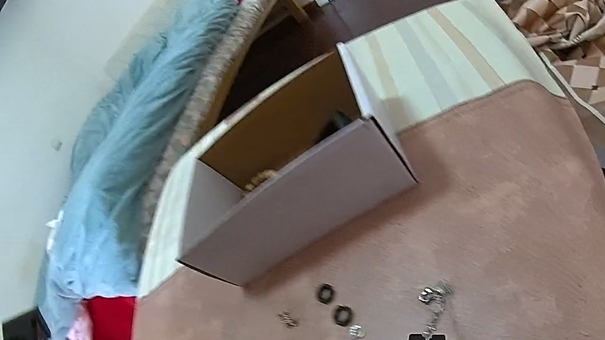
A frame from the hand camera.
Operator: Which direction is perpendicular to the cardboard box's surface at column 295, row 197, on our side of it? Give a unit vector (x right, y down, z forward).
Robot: x=0.10, y=0.66, z=-0.74
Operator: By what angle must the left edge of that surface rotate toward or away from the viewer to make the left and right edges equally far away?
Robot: turn it away from the viewer by 8°
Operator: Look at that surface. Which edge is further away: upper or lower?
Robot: the lower edge
